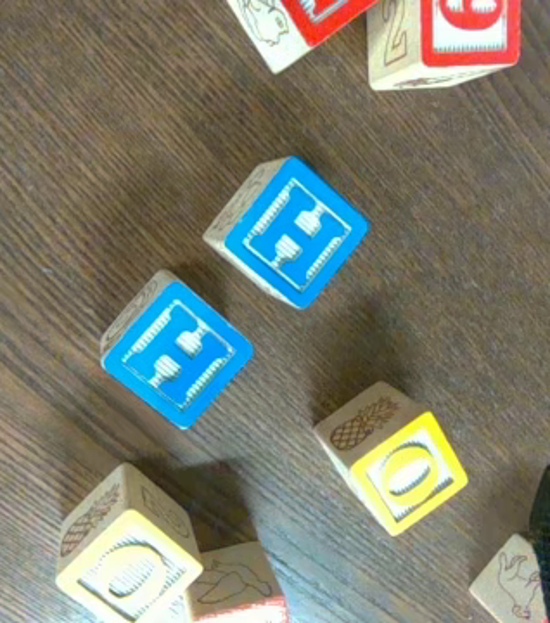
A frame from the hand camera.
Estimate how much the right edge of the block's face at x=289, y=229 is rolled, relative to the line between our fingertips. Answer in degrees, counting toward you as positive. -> -11
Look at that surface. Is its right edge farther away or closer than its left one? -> Farther away.
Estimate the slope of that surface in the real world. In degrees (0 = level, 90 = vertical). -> 0 degrees.
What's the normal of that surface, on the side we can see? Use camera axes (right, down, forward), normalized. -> [0.29, 0.18, -0.94]
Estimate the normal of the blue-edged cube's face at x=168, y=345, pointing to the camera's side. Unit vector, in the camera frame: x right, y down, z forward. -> [0.30, 0.17, -0.94]
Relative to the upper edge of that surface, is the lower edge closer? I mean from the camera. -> No.
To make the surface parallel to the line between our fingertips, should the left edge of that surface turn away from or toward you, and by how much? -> Turn it away from me by 12 degrees.
